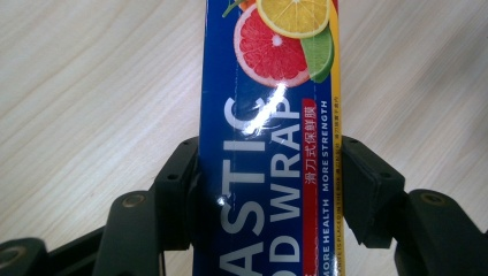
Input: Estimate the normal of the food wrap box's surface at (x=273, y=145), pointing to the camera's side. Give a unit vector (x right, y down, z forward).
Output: x=0.02, y=-0.17, z=-0.99
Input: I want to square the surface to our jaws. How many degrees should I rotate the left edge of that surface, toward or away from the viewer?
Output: Turn it 1° away from the viewer
